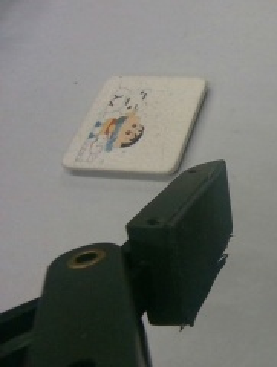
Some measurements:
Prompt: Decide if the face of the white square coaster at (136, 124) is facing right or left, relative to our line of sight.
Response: left

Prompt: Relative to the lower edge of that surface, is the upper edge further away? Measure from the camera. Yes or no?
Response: yes

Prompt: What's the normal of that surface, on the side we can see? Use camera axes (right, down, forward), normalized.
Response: (-0.50, -0.47, -0.73)

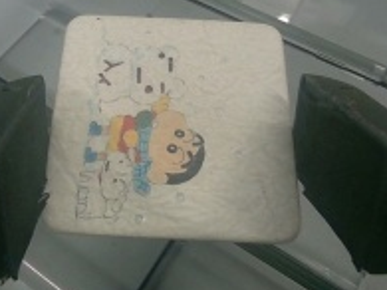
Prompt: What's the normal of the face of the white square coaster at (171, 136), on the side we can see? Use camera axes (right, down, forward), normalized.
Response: (0.13, -0.28, -0.95)

